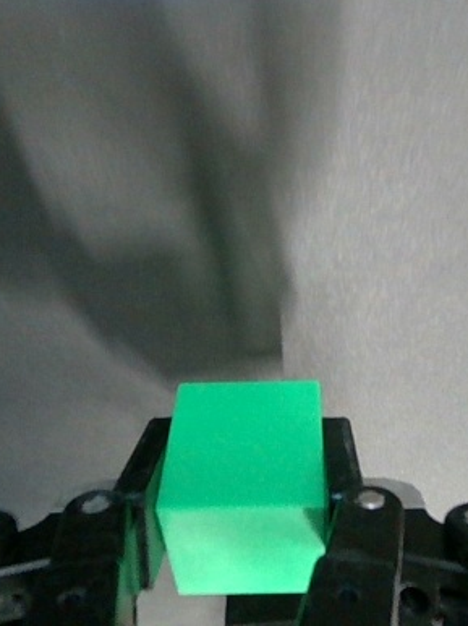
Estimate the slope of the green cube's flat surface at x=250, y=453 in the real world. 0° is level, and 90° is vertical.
90 degrees.
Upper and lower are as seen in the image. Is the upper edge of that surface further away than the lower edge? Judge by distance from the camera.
Yes.
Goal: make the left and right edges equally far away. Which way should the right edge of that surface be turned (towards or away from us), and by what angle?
Turn it away from us by 4 degrees.
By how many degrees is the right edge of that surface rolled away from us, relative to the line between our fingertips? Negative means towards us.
1
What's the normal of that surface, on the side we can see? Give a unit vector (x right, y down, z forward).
x=-0.06, y=-0.72, z=-0.69
